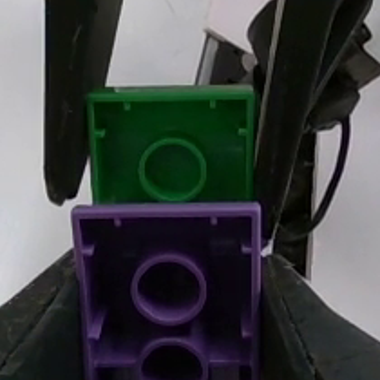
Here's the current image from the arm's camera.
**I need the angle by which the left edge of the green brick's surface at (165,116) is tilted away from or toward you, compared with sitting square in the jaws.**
1 degree away

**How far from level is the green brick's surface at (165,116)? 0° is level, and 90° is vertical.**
61 degrees

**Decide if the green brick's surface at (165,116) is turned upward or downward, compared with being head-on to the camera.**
down

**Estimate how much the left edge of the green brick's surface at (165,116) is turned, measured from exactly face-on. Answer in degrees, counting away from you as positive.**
4

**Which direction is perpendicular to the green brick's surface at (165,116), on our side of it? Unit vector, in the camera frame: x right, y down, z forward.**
(-0.04, 0.31, -0.95)

